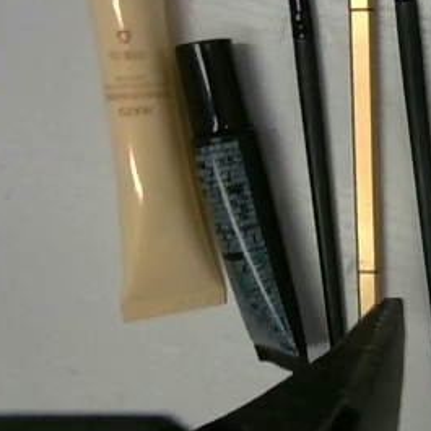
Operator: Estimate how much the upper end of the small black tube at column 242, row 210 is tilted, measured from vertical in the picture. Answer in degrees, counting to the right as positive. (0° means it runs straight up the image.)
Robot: -16
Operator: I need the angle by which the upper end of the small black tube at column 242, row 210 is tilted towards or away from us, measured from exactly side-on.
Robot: towards us by 7°
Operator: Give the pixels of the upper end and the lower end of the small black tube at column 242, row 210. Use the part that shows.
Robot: column 196, row 42 and column 288, row 371
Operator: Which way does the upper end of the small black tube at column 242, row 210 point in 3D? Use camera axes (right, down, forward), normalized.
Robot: x=-0.26, y=-0.96, z=-0.11
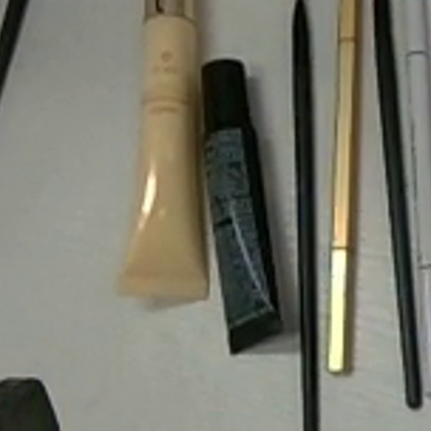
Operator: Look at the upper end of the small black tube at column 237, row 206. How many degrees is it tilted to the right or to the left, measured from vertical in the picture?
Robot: to the left by 8°
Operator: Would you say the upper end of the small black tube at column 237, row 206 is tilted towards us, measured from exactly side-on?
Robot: no
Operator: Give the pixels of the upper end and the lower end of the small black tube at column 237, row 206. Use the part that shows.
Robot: column 217, row 60 and column 257, row 350
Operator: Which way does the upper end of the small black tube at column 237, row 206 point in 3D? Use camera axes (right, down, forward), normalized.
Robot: x=-0.12, y=-0.94, z=0.32
